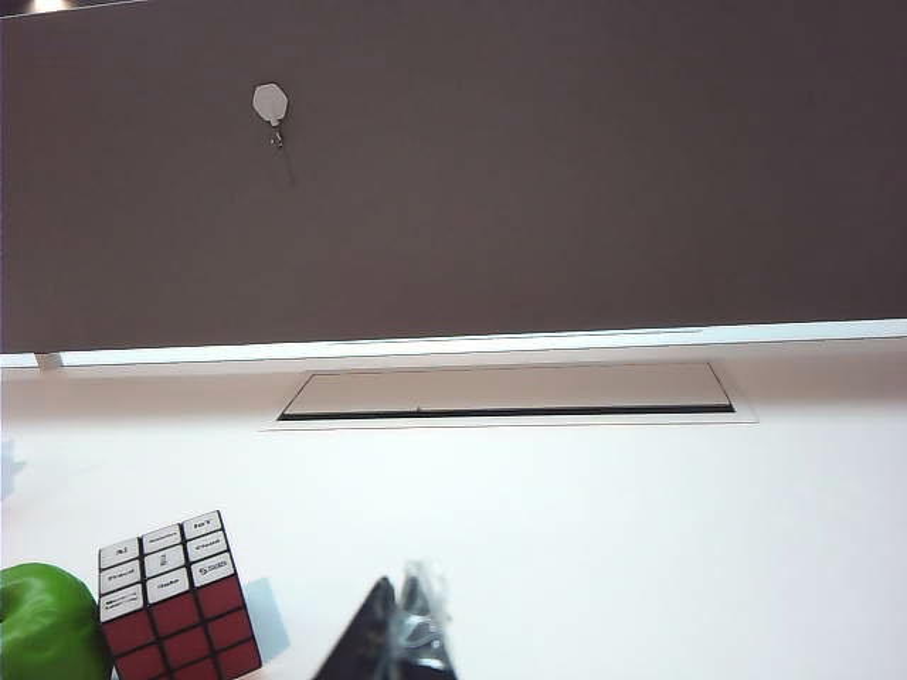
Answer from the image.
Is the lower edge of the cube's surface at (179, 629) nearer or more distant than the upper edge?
More distant
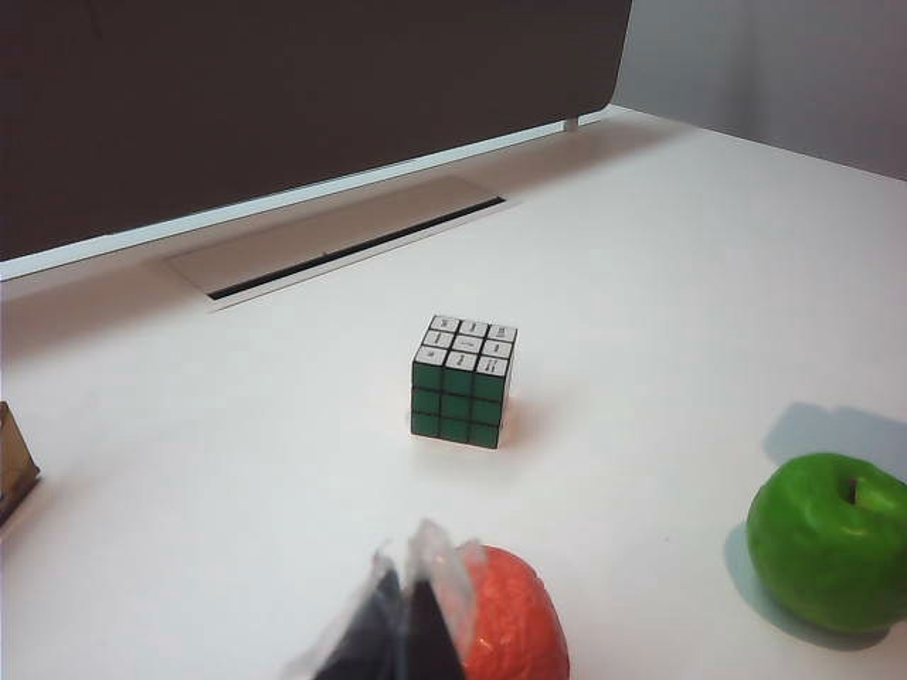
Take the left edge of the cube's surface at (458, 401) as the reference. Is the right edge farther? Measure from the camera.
No
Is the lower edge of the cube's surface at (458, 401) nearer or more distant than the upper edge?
More distant
